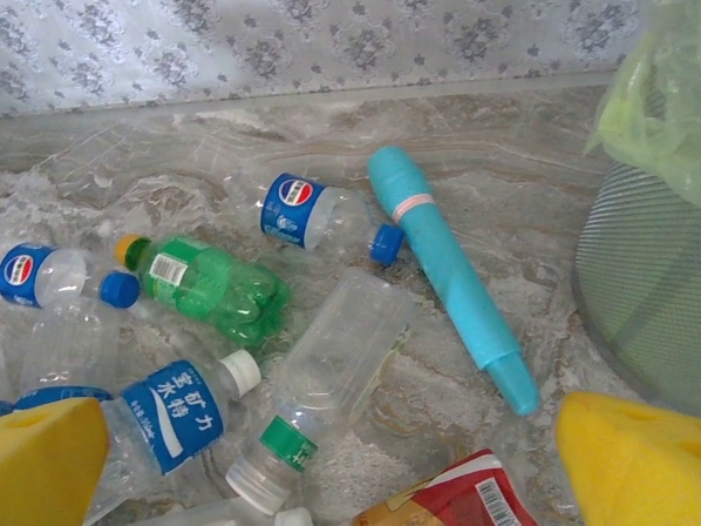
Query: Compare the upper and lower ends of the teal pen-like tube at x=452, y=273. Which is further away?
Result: the upper end
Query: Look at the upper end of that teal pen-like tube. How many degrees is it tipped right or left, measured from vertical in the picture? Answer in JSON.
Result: {"direction": "left", "degrees": 30}
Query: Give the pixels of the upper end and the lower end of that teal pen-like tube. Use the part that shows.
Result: x=380, y=149 and x=531, y=412
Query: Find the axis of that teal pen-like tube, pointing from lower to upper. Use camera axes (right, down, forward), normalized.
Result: (-0.37, -0.82, 0.45)
